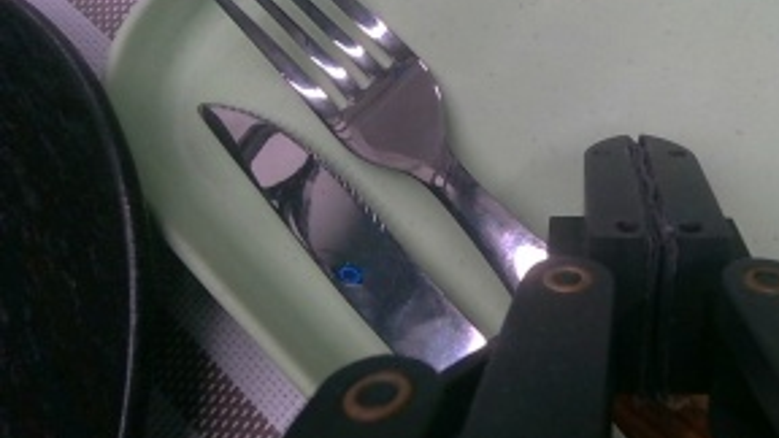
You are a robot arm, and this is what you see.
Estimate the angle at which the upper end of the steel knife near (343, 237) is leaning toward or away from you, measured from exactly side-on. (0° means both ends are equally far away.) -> 28 deg away
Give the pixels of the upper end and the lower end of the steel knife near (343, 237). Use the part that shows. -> (219, 98) and (458, 366)
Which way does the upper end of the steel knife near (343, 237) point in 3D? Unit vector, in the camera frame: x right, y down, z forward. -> x=-0.61, y=-0.68, z=0.41
